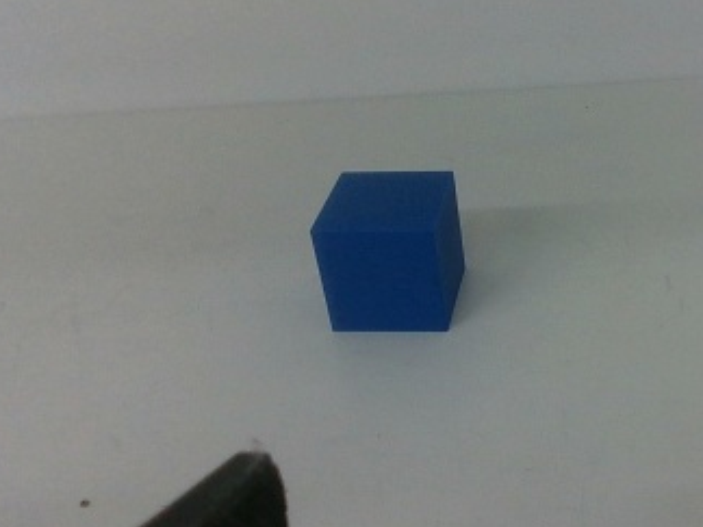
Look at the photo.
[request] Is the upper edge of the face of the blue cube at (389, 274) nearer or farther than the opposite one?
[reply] Nearer.
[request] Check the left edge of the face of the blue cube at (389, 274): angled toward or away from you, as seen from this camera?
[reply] Away from me.
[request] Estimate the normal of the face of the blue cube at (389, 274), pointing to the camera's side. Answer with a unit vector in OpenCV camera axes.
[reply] (-0.19, 0.61, -0.77)
